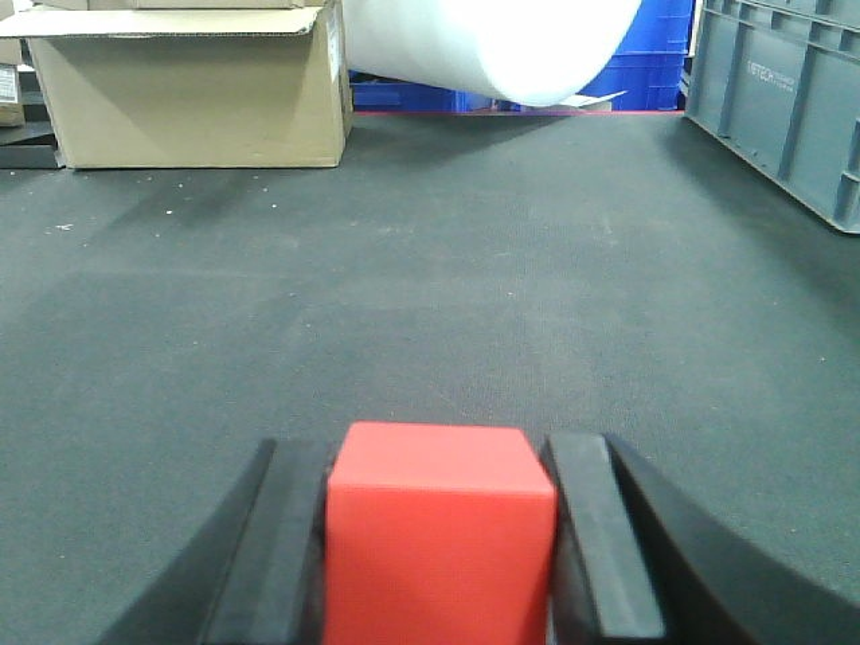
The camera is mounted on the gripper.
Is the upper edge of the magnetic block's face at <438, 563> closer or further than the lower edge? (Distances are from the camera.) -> Closer
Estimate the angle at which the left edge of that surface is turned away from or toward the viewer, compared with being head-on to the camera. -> Toward by 3 deg
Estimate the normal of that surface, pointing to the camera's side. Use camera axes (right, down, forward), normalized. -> (0.03, 0.25, -0.97)
